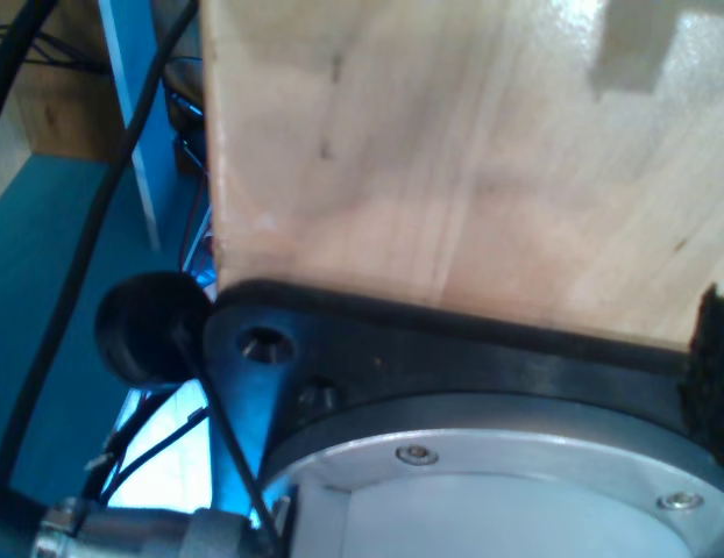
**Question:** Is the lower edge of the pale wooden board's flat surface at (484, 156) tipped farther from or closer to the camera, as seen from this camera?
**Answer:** farther

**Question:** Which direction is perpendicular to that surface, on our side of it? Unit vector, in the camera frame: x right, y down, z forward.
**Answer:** (-0.12, 0.70, -0.71)

